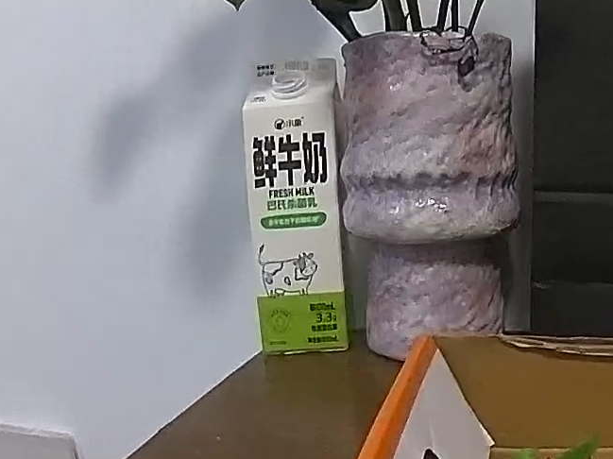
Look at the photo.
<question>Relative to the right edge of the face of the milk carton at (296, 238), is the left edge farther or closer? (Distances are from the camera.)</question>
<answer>farther</answer>
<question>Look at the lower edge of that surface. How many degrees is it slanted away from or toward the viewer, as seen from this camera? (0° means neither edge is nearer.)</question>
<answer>9° away</answer>
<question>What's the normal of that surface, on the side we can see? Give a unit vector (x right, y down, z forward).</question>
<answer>(-0.16, 0.13, -0.98)</answer>
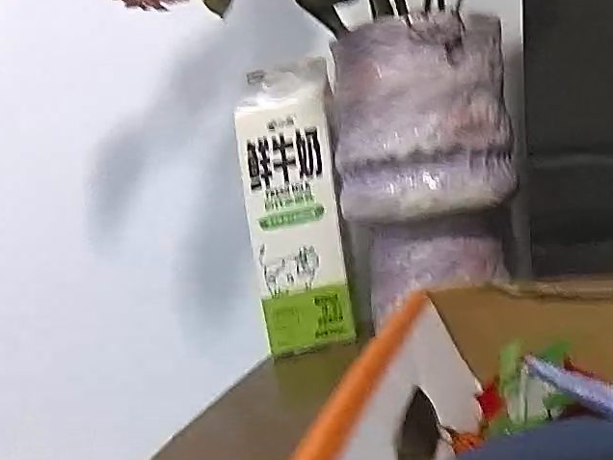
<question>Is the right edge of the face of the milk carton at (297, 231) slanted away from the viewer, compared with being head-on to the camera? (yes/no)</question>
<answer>no</answer>
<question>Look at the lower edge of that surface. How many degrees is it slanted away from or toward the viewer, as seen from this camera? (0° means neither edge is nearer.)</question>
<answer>6° away</answer>
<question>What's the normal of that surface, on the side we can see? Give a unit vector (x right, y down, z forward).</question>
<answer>(-0.17, 0.10, -0.98)</answer>
